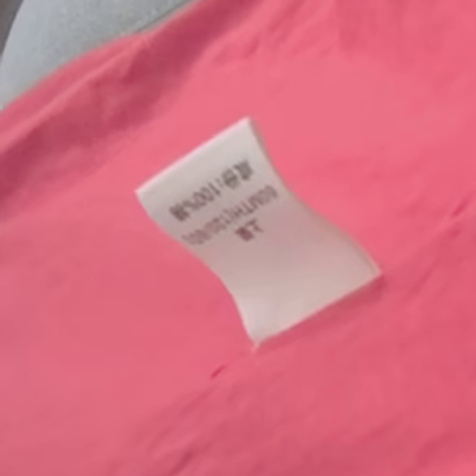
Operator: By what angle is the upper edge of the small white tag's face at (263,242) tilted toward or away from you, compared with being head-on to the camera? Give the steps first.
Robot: Normal (right, down, forward): x=-0.04, y=0.69, z=-0.72
Result: 44° toward.
